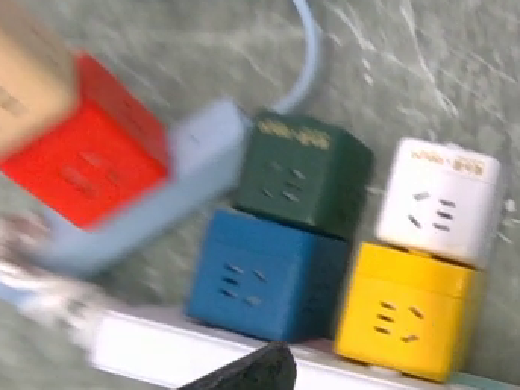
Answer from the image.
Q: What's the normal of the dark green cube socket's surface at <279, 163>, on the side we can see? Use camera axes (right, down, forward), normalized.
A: [-0.42, -0.16, -0.89]
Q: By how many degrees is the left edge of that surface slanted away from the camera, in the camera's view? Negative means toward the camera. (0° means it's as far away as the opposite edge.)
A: 24
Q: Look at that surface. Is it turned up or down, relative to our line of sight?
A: Up.
